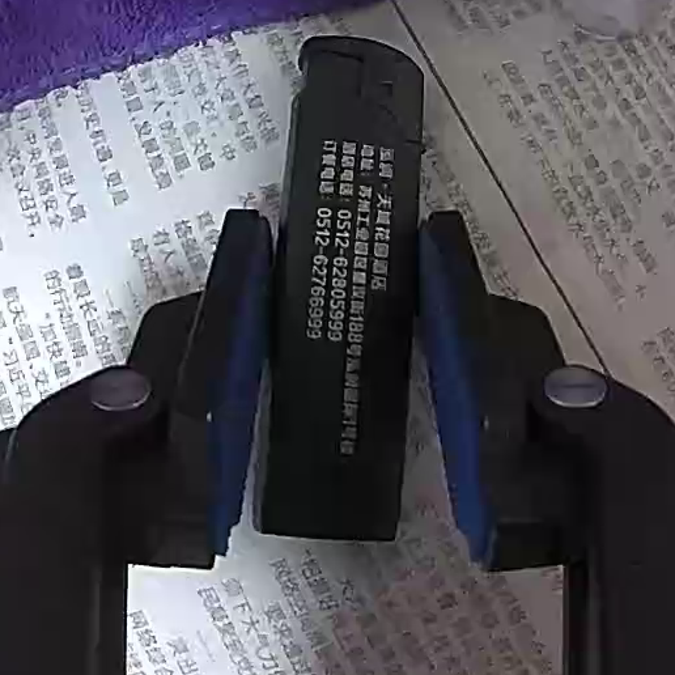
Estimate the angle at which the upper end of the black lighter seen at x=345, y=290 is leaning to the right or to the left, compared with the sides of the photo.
5 degrees right
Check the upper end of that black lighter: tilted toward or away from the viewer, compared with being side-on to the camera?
Away
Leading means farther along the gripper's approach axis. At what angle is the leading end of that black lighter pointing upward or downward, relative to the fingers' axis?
49 degrees up
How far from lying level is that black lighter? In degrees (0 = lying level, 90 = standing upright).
4 degrees
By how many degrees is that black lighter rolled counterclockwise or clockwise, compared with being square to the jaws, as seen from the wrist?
7 degrees CW
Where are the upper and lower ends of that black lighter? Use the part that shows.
x=368, y=38 and x=321, y=540
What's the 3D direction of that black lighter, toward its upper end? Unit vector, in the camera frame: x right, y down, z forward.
(0.09, -0.99, 0.07)
